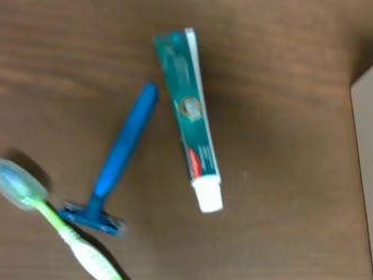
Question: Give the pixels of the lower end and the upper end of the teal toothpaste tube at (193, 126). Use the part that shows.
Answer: (211, 212) and (173, 30)

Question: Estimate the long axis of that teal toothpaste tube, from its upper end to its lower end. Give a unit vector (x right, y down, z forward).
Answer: x=0.16, y=0.92, z=-0.37

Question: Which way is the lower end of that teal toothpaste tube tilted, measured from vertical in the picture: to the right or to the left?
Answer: Right

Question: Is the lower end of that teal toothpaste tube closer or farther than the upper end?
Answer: Closer

